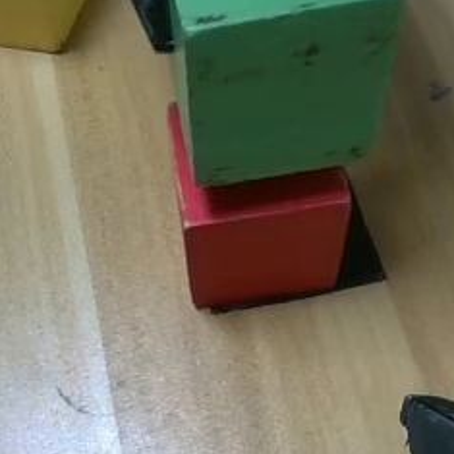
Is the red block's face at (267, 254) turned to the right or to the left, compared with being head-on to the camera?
right
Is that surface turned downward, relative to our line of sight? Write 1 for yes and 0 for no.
1
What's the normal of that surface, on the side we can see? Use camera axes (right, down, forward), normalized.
x=0.16, y=0.79, z=-0.59
